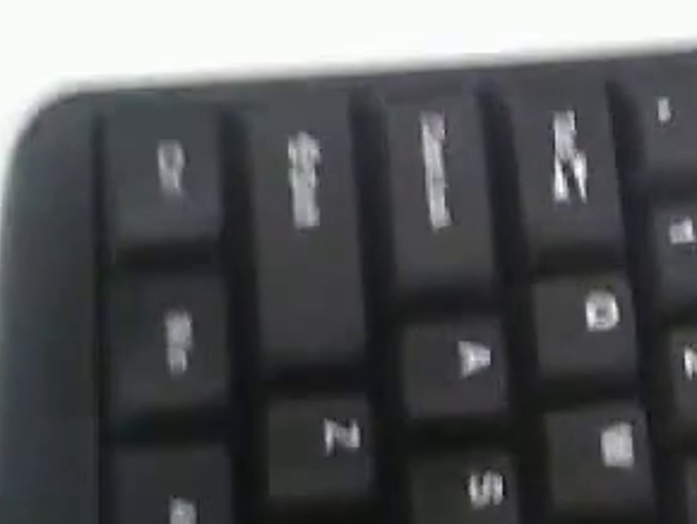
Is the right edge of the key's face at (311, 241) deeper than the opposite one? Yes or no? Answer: No.
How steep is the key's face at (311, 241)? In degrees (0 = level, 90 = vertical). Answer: 2°.
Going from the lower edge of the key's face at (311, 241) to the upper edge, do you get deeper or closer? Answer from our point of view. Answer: Deeper.
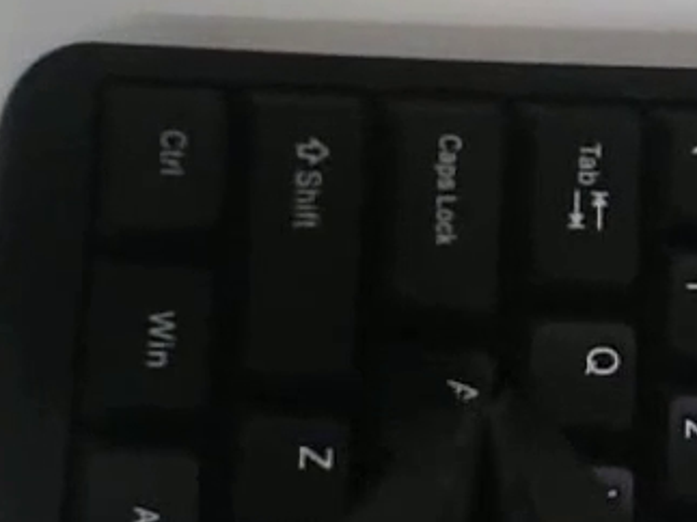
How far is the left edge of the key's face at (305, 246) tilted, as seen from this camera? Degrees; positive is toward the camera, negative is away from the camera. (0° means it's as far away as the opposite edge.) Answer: -7
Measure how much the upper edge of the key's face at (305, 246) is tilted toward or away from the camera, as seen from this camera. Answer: 6° away from the camera.
